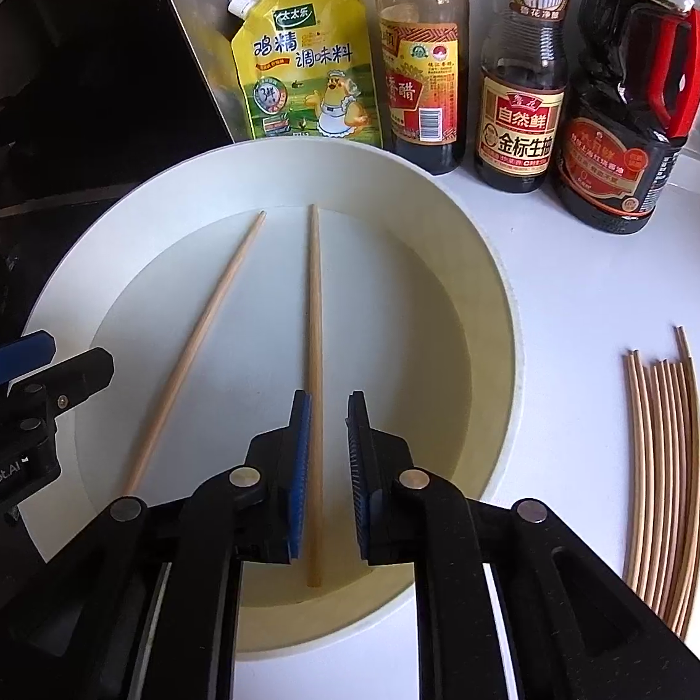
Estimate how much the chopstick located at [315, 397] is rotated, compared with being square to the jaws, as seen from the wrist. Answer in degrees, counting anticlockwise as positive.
1
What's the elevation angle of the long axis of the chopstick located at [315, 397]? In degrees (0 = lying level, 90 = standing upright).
0 degrees
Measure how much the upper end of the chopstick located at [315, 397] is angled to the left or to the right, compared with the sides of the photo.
0 degrees
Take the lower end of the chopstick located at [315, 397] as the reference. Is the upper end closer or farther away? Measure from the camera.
farther away
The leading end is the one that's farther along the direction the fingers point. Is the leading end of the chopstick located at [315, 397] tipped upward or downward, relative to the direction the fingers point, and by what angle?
46 degrees up
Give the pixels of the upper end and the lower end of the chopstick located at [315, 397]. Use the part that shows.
[315, 204] and [317, 587]
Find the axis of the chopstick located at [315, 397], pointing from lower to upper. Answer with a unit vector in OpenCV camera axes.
x=-0.04, y=-0.91, z=0.41
